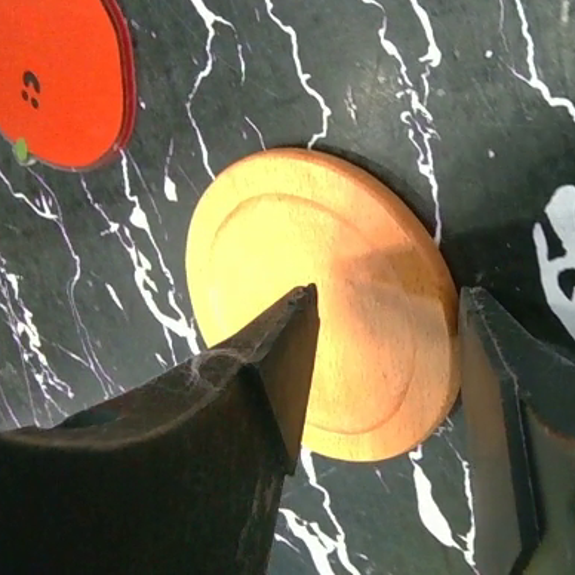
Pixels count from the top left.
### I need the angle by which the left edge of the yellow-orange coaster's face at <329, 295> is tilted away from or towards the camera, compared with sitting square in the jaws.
away from the camera by 29 deg

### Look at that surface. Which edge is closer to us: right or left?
the right edge

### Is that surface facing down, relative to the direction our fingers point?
no

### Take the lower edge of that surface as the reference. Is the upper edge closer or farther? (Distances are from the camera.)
closer

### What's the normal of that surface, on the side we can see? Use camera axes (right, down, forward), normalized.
(-0.63, 0.34, -0.70)

